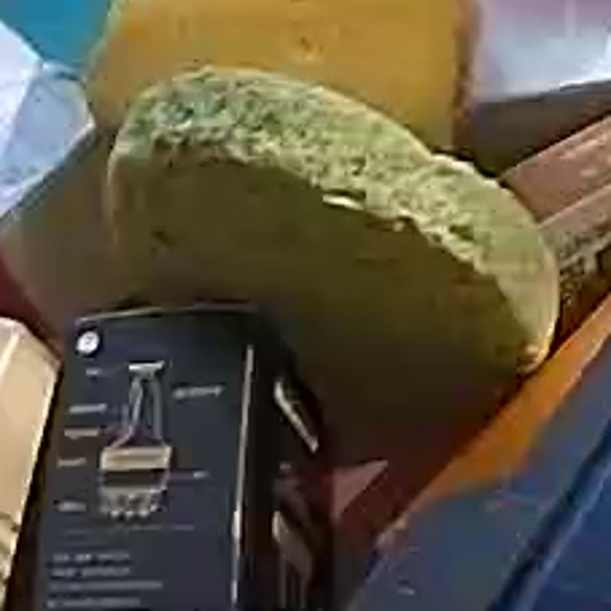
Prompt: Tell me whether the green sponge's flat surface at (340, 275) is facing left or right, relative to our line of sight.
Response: Left

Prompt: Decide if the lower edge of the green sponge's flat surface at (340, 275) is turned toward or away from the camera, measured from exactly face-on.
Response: Away

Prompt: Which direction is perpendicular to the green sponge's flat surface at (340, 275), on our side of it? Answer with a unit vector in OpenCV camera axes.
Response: (-0.36, 0.80, -0.49)

